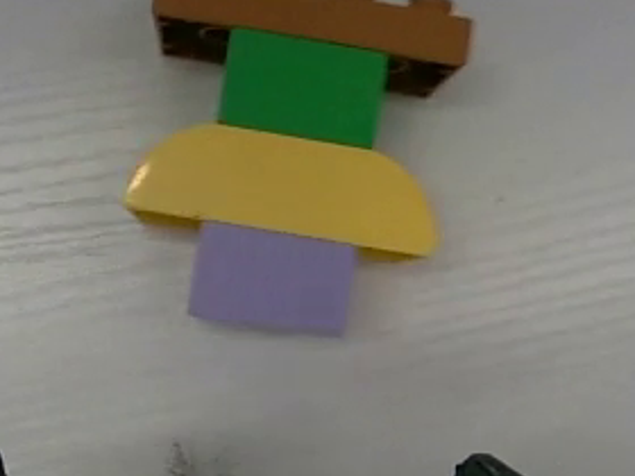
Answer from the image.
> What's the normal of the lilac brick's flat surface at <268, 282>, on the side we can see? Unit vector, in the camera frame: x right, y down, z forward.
[0.11, -0.02, -0.99]
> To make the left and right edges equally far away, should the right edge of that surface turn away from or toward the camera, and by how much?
turn it 3° toward the camera
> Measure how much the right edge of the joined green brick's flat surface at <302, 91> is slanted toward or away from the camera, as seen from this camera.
5° away
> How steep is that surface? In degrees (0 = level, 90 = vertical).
1°
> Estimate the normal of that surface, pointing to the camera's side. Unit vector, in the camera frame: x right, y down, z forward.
[0.11, -0.07, -0.99]
